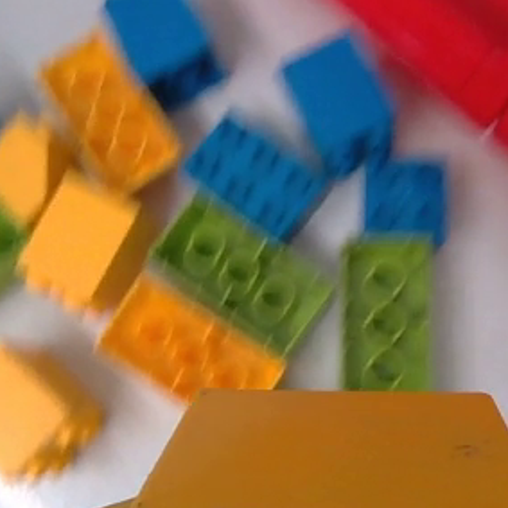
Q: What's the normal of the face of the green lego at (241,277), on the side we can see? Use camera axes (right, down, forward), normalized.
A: [-0.18, -0.20, -0.96]
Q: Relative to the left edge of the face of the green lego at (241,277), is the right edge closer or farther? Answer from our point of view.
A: closer
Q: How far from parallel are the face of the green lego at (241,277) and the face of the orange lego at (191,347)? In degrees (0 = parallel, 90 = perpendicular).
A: 4°
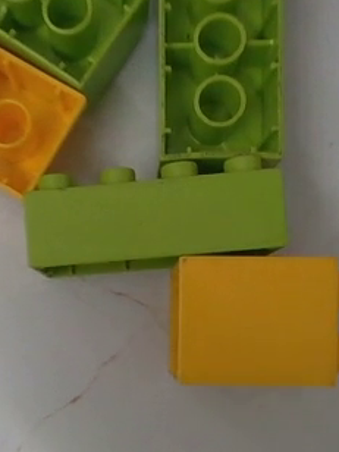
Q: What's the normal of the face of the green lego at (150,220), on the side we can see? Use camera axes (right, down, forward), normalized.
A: [0.08, -0.15, -0.98]
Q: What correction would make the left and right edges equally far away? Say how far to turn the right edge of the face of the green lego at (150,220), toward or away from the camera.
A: turn it toward the camera by 3°
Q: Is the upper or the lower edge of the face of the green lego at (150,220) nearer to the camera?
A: the lower edge
